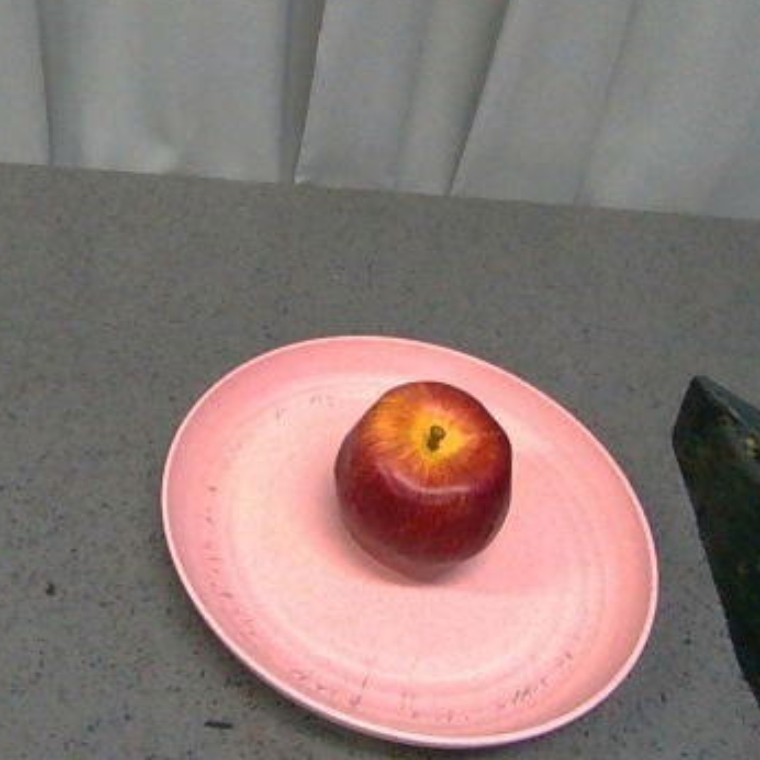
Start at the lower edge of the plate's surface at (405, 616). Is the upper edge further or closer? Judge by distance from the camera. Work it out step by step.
Normal (right, down, forward): (0.17, -0.70, -0.69)
Result: Further.
